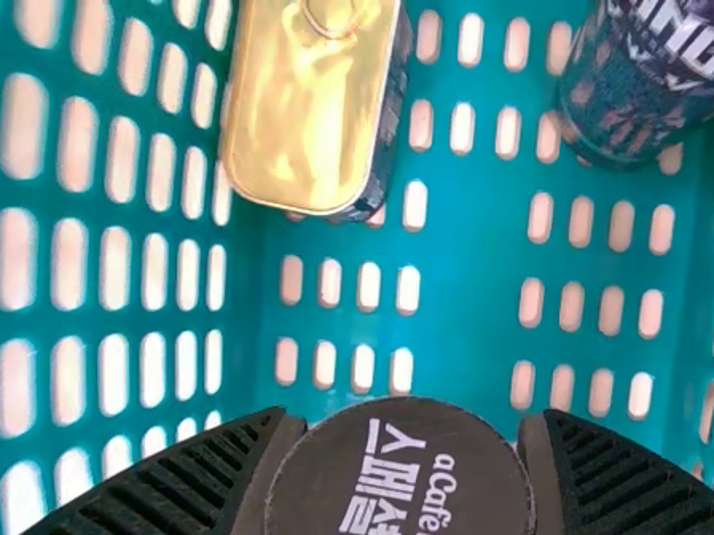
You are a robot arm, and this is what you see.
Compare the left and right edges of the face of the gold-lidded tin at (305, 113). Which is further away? left
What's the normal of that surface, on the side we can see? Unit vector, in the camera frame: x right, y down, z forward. [-0.20, 0.00, -0.98]
